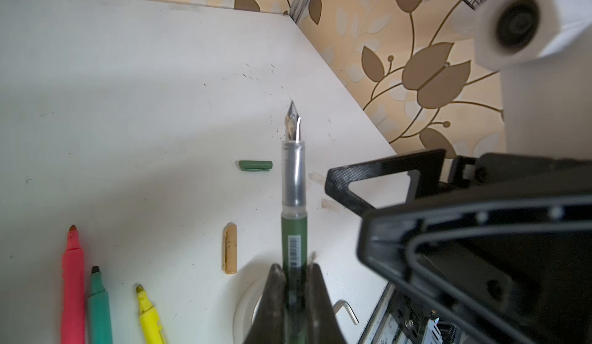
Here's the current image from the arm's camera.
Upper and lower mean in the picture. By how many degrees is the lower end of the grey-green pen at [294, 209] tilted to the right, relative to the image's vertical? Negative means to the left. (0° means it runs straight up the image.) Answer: 0
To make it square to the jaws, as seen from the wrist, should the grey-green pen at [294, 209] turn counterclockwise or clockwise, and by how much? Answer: 0°
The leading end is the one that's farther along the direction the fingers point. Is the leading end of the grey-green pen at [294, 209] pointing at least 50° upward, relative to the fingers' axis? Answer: Yes
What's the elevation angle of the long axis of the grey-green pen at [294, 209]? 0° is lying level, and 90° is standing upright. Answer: 27°
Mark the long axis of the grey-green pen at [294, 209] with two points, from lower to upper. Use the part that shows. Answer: [294, 343] and [294, 101]
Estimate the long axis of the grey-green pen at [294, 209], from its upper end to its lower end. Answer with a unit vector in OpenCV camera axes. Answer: (0.00, 1.00, 0.01)
